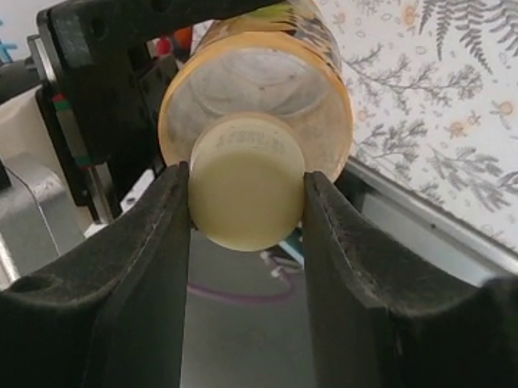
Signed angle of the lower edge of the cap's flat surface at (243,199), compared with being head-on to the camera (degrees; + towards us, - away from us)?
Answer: -23
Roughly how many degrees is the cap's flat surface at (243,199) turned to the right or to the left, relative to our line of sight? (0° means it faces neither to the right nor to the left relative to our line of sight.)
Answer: 3 deg to the left.
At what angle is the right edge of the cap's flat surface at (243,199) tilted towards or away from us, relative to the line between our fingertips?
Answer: 1 deg towards us.
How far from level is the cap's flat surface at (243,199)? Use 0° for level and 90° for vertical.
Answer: 56 deg.
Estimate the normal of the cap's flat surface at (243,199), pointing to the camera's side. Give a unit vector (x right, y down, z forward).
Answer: x=-0.02, y=0.39, z=-0.92
